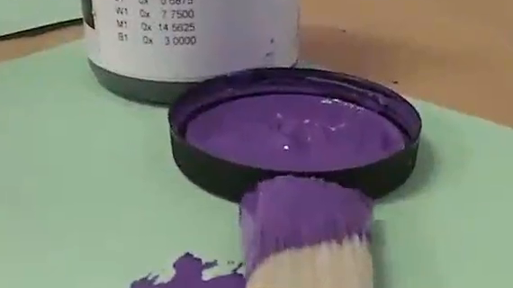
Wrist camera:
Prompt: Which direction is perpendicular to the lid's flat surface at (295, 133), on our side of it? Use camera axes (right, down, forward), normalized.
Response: [-0.02, -0.89, -0.45]

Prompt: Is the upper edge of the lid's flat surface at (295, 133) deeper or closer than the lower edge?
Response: Deeper.

